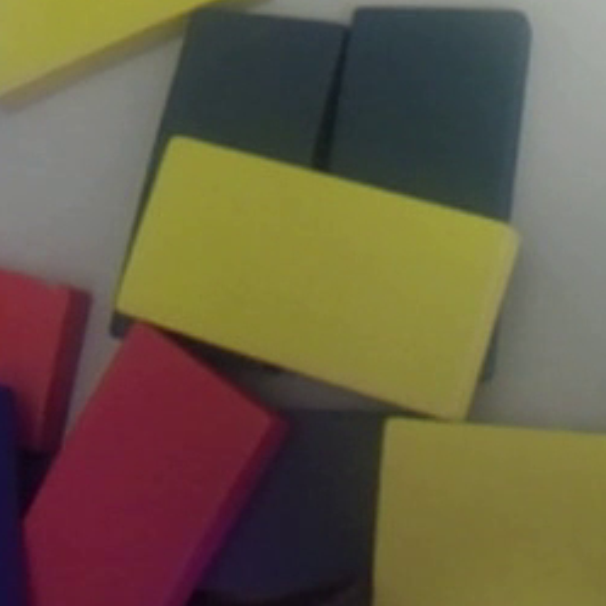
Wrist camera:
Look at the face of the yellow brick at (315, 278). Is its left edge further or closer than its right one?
Further.
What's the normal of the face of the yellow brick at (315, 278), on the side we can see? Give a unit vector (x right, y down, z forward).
[-0.34, -0.13, -0.93]
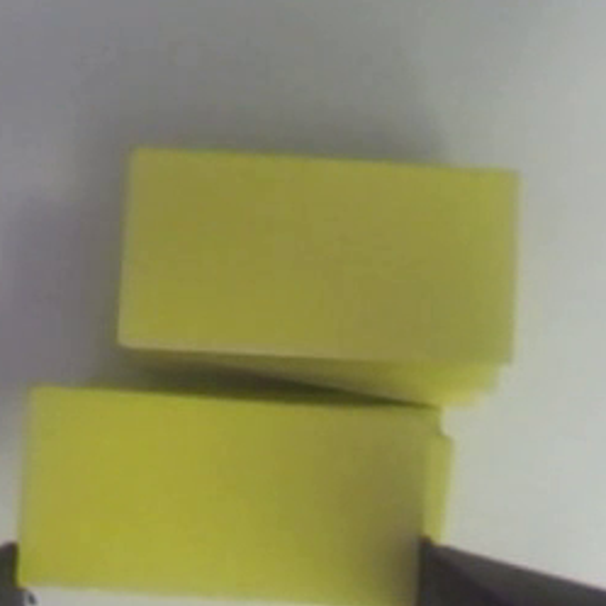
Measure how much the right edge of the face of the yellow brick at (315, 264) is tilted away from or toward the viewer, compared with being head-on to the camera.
6° away.
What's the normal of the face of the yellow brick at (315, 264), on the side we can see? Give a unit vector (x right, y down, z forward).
[0.09, 0.01, -1.00]
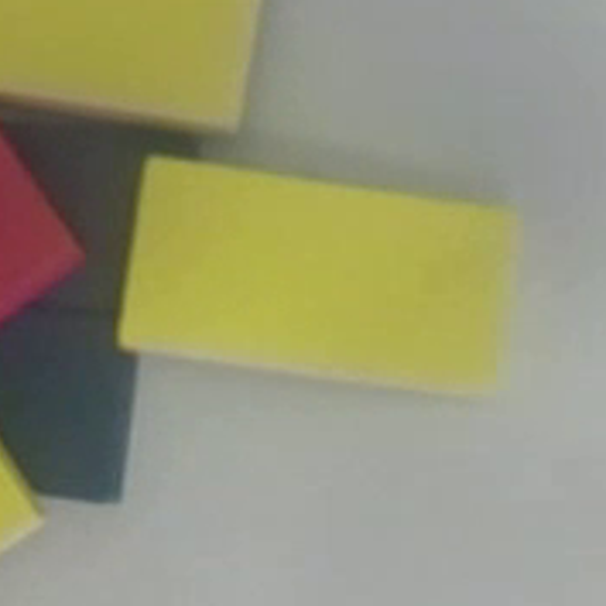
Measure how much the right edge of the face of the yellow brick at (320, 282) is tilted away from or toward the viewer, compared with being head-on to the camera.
1° away.
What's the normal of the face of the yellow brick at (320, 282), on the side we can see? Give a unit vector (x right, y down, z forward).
[0.01, -0.14, -0.99]
